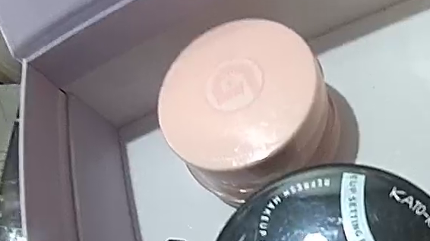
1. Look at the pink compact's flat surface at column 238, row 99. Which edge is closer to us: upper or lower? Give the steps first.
Normal (right, down, forward): [-0.36, -0.41, -0.84]
Result: The lower edge
